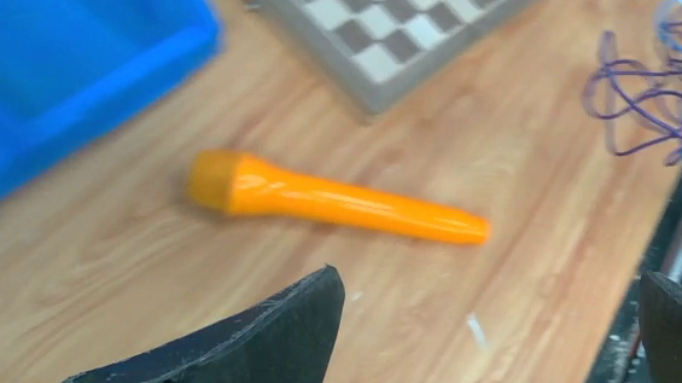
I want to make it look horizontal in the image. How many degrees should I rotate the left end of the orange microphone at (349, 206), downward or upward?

turn it down by 11 deg

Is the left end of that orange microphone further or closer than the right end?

closer

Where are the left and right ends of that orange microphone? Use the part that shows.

(190, 174) and (488, 233)

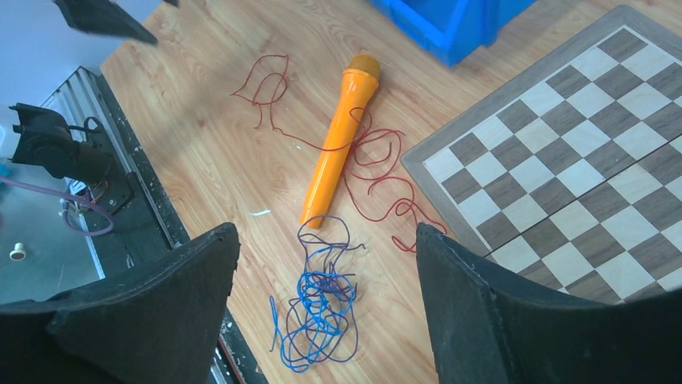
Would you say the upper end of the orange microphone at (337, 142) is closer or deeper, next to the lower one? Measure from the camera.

deeper

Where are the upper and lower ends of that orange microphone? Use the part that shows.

(368, 55) and (309, 225)

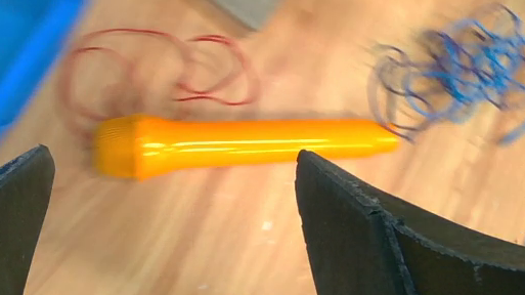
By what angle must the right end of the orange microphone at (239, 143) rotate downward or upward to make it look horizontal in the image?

turn it down by 4 deg

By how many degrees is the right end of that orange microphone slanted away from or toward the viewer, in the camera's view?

away by 22 deg

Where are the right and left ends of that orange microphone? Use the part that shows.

(398, 133) and (94, 152)

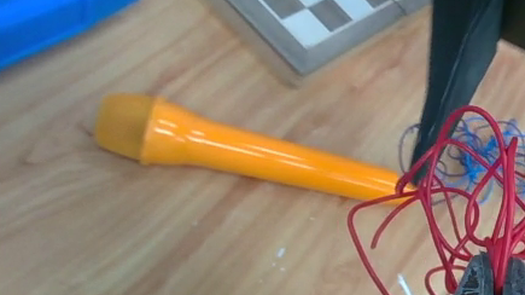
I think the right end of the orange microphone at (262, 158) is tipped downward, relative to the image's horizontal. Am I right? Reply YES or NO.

YES

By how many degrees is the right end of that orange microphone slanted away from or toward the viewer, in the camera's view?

away by 9 deg

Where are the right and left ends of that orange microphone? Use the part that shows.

(396, 188) and (96, 120)

